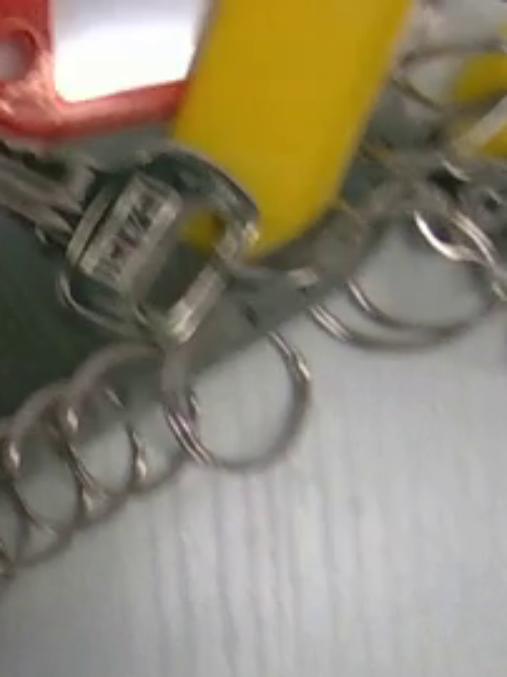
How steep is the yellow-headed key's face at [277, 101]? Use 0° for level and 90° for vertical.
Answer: 17°
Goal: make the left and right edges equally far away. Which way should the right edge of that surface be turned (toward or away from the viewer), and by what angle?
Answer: turn it toward the viewer by 1°
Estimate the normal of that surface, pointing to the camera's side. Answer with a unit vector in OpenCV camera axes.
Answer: [0.03, 0.01, -1.00]
